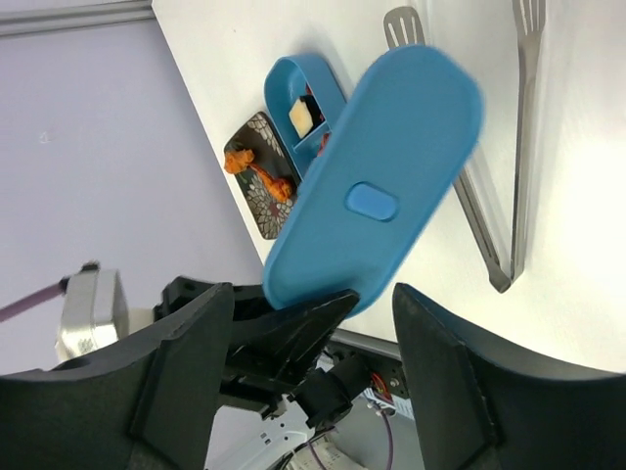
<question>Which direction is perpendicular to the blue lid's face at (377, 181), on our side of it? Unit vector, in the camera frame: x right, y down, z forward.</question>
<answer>x=0.34, y=0.49, z=-0.80</answer>
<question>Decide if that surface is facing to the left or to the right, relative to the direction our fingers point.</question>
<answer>Right.</answer>
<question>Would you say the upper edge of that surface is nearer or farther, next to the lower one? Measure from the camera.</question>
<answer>Nearer.</answer>
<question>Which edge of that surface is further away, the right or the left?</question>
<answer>Right.</answer>
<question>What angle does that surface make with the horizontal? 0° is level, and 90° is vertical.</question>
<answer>71 deg.</answer>
